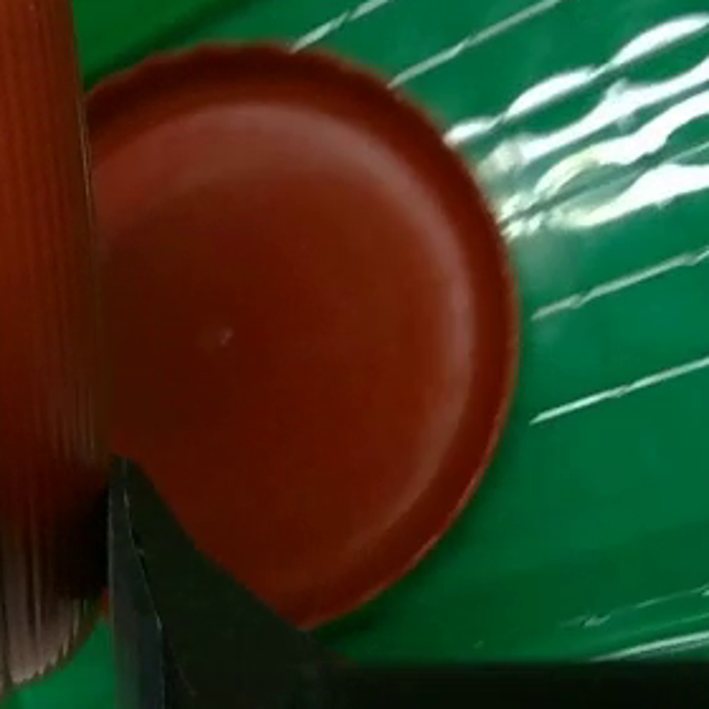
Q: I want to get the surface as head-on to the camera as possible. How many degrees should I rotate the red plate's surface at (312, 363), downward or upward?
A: turn it down by 7°
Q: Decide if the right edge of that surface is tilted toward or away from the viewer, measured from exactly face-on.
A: toward
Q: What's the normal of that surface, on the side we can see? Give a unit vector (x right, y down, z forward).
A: x=-0.27, y=-0.12, z=-0.95
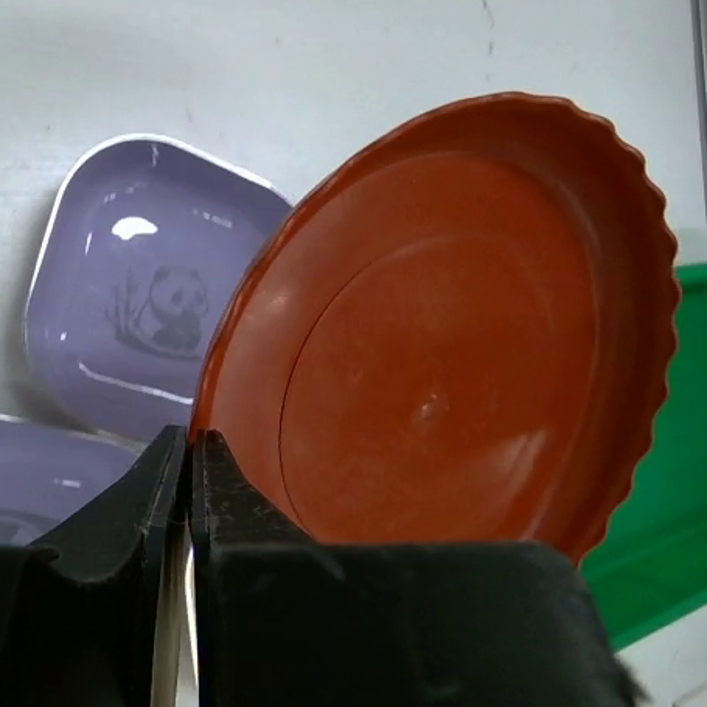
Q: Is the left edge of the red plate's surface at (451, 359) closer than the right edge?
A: yes
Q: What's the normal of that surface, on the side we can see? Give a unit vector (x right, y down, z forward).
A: x=0.54, y=0.24, z=-0.81
